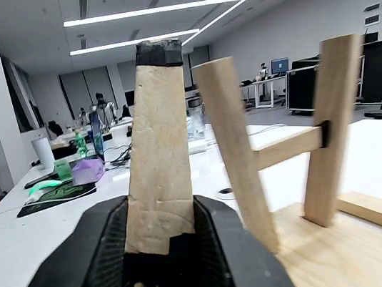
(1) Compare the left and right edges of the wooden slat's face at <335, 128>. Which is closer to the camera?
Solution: The right edge.
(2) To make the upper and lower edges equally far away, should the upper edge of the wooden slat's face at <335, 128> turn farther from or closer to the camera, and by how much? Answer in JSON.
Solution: {"turn": "none", "degrees": 0}
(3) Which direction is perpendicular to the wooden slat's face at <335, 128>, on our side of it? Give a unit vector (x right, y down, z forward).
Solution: x=-0.79, y=0.06, z=-0.60
